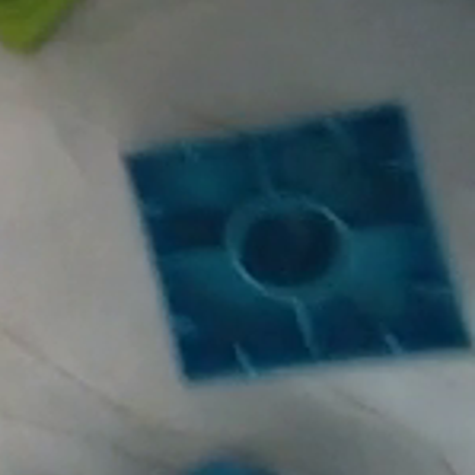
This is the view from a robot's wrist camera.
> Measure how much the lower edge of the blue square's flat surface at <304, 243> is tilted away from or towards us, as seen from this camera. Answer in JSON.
{"direction": "away", "degrees": 5}
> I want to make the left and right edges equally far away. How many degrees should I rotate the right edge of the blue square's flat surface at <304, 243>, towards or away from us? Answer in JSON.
{"turn": "towards", "degrees": 7}
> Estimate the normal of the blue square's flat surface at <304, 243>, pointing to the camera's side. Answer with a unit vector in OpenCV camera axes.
[0.08, 0.08, -0.99]
